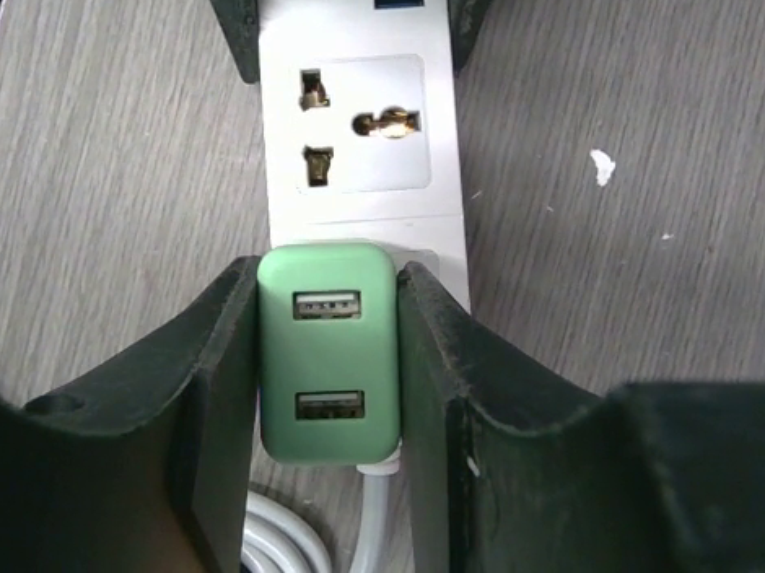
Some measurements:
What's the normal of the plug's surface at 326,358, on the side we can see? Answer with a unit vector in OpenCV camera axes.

x=0.11, y=0.07, z=-0.99

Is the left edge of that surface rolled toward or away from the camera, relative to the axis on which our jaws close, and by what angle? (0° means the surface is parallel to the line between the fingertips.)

3° toward

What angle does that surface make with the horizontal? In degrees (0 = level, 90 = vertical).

8°

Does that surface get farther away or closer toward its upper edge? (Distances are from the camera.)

closer

